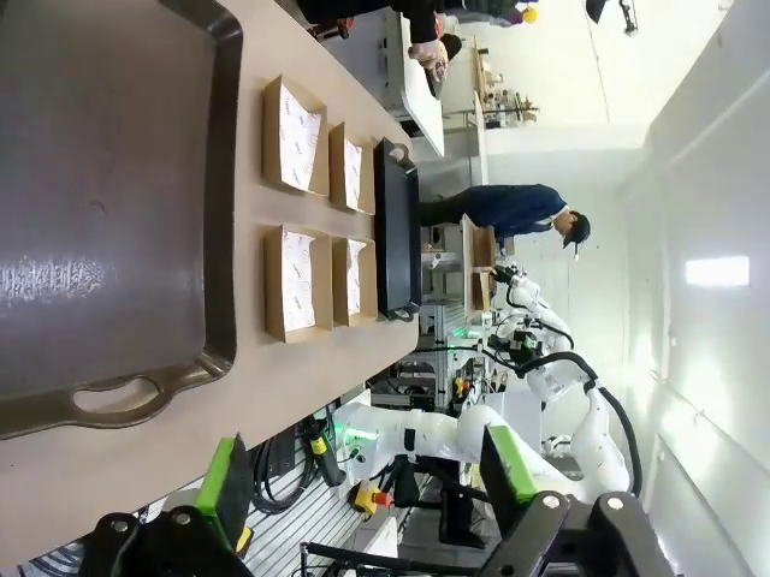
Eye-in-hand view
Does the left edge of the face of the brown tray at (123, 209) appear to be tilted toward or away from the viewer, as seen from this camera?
toward

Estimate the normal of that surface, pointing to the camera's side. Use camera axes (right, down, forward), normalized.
[0.94, -0.02, -0.33]

